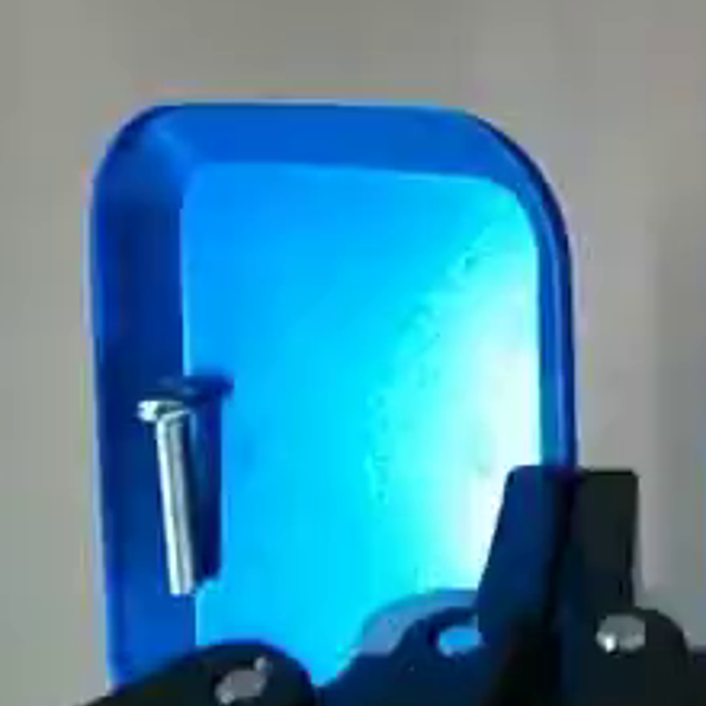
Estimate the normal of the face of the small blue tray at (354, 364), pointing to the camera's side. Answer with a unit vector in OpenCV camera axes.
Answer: (-0.55, 0.24, -0.80)
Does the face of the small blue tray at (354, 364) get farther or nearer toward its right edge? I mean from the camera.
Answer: Nearer.
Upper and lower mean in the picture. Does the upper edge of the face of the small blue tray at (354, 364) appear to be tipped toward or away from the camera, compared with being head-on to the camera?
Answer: Toward.
